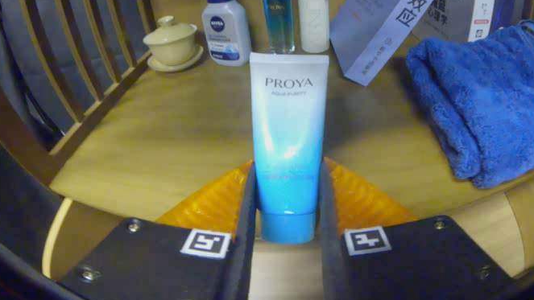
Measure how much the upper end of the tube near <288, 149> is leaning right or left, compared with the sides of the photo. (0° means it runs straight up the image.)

2° right.

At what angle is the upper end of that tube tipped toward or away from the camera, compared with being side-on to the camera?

16° toward.

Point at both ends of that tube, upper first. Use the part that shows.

<291, 54> and <284, 243>

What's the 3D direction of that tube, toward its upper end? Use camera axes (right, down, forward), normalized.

x=0.02, y=-0.97, z=-0.24

